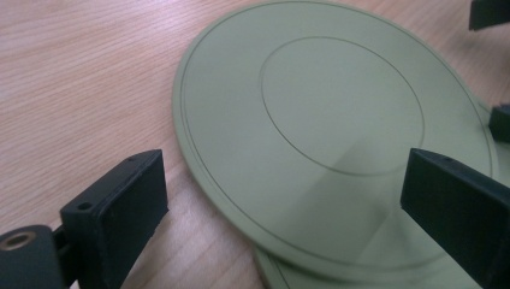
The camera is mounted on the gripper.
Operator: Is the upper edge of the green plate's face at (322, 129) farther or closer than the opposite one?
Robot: farther
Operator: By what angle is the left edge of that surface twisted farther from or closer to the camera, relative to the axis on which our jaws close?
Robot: closer to the camera by 8°
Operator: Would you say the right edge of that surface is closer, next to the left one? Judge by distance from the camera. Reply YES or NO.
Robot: NO
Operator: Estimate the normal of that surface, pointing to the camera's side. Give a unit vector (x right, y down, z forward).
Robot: (0.14, -0.45, -0.88)
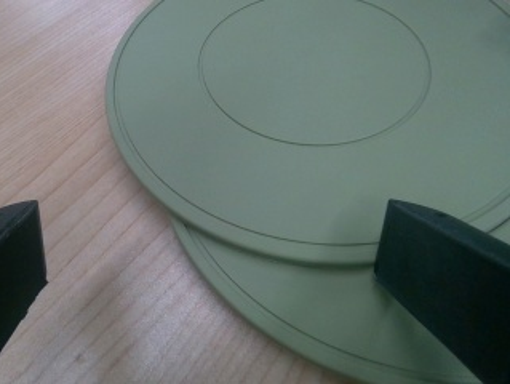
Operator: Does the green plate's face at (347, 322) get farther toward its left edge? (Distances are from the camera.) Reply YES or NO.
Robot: NO
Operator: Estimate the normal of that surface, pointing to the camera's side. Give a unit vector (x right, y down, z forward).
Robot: (0.12, -0.43, -0.89)
